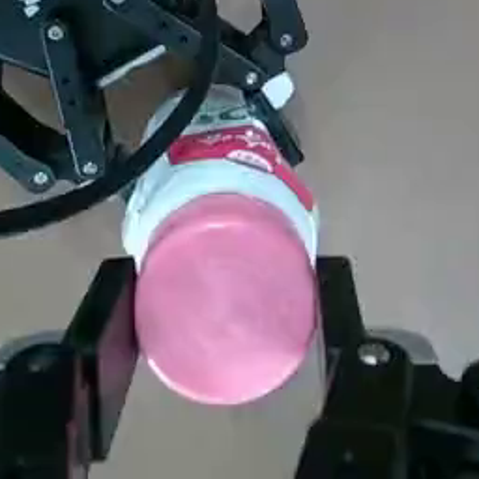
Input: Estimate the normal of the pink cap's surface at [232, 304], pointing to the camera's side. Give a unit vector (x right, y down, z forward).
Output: x=0.07, y=0.12, z=-0.99
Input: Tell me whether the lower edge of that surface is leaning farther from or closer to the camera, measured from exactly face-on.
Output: Farther from the camera
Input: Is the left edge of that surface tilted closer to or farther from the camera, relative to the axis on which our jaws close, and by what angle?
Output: Closer to the camera by 6°
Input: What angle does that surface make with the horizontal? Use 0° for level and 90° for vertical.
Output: 7°
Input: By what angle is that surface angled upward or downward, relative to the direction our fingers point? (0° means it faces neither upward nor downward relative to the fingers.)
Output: Upward by 15°
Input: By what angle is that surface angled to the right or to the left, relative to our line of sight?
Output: To the right by 3°
